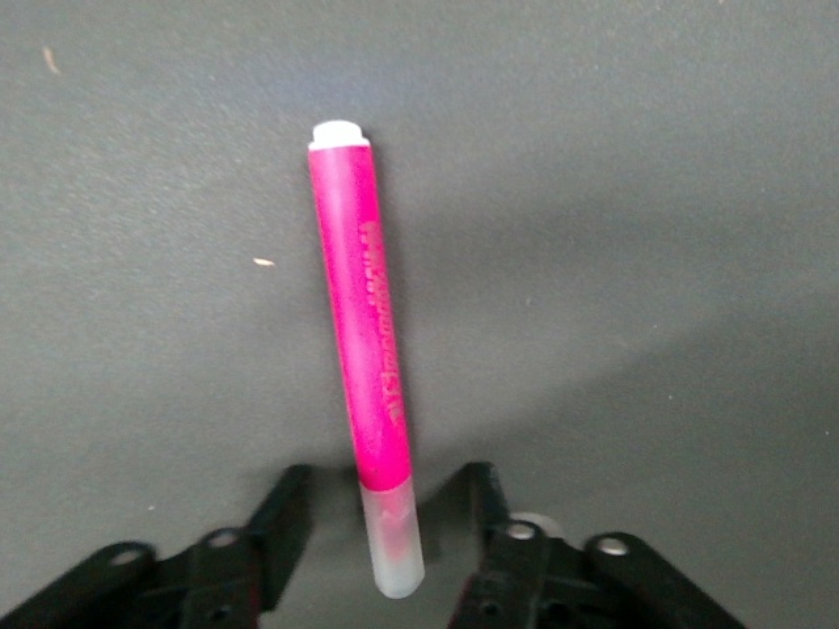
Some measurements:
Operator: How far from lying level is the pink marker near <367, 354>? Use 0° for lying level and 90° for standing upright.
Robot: 1°
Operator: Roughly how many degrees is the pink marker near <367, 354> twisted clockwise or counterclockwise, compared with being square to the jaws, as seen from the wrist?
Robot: 6° counterclockwise
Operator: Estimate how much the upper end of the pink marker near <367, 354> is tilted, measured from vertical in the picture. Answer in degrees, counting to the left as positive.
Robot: 9
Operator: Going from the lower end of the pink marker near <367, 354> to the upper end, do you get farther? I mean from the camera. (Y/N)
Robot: N
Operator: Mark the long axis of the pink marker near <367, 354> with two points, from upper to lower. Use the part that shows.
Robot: <332, 121> and <404, 596>
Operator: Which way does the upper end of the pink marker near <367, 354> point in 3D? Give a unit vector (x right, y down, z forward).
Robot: x=-0.13, y=-0.98, z=-0.18
